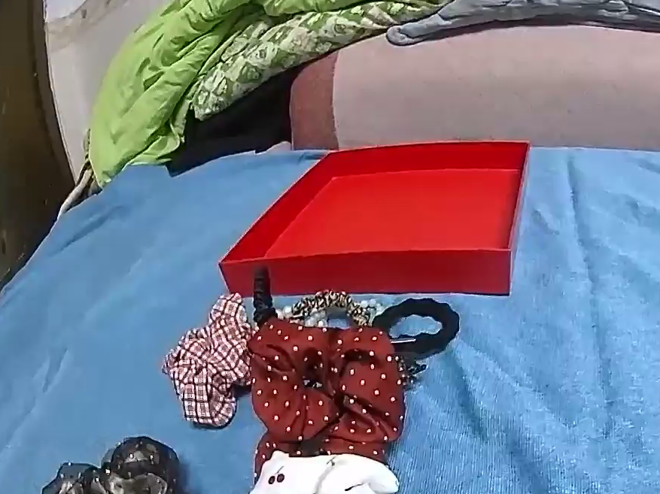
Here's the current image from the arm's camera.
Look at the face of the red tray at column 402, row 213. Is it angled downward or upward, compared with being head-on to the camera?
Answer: Up
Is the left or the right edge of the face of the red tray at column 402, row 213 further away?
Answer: Left
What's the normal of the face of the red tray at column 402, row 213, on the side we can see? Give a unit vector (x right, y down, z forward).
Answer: (-0.25, -0.85, -0.46)
